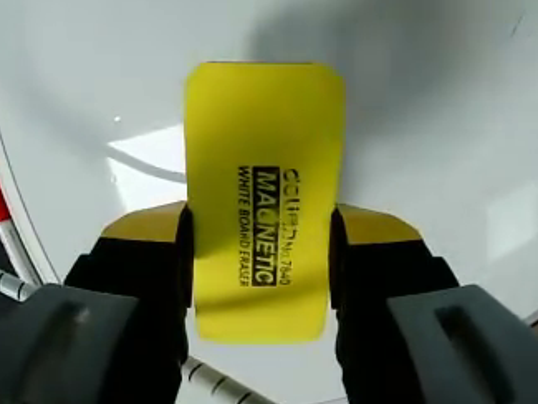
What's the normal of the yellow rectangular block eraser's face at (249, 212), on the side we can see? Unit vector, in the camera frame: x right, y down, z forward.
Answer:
(0.04, 0.37, -0.93)
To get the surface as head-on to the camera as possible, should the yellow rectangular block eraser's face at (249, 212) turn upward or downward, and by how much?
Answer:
turn it up by 24°
